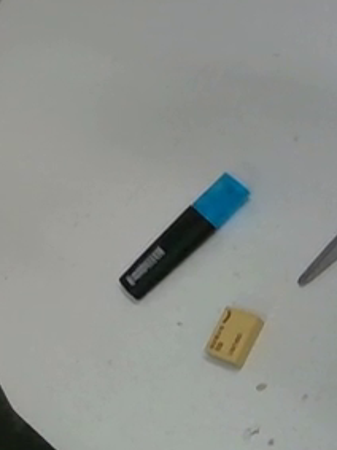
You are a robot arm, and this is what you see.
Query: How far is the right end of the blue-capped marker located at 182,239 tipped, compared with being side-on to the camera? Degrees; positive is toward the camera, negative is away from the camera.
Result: 0
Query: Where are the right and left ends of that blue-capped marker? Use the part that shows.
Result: 240,182 and 128,292
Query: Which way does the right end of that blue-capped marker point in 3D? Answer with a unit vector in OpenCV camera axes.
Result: [0.70, -0.72, 0.00]
